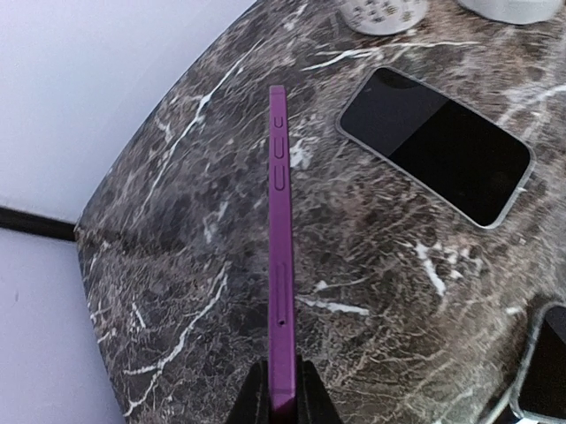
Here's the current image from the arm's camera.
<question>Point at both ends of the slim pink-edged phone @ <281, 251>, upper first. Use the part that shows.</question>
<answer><278, 86> and <282, 416></answer>
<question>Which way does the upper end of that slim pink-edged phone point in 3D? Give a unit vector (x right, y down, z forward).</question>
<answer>x=-0.01, y=-0.87, z=0.50</answer>
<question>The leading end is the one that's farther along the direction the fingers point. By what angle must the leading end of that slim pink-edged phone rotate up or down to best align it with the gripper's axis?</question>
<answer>Turn it 36° down.</answer>
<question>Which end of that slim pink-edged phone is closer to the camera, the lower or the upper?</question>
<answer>The lower end.</answer>
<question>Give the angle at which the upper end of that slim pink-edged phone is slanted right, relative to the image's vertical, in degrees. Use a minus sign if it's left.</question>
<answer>-1</answer>
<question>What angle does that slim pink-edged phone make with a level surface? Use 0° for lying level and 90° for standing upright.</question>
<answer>13°.</answer>
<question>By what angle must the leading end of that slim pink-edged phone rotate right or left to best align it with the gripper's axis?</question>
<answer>Turn it 1° left.</answer>
